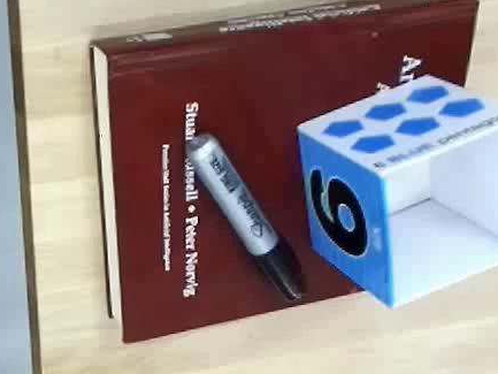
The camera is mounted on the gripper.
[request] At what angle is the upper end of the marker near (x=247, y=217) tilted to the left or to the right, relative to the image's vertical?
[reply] 34 deg to the left
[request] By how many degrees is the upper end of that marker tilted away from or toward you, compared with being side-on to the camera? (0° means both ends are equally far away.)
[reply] 37 deg toward me
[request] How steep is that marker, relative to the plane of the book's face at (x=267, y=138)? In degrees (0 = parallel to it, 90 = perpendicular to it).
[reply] 2 deg
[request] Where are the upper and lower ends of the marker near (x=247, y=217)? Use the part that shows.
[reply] (x=192, y=137) and (x=302, y=298)
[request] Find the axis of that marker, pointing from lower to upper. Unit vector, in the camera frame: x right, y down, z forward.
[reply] (-0.45, -0.69, -0.57)
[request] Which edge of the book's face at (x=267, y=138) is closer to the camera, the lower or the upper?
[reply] the upper edge
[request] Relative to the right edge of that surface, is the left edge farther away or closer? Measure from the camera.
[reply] closer
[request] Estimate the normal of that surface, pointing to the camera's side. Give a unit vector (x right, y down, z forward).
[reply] (0.43, 0.35, -0.83)
